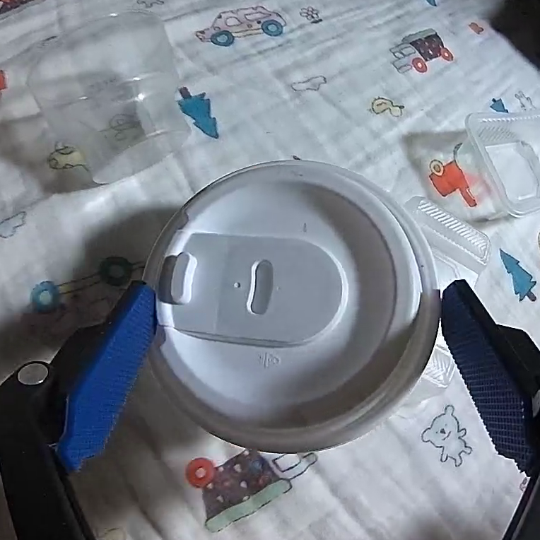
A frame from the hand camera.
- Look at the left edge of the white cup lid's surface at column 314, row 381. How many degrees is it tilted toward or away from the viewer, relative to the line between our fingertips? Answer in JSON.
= {"direction": "away", "degrees": 5}
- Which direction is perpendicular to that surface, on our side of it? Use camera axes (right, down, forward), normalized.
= x=-0.13, y=-0.21, z=-0.97
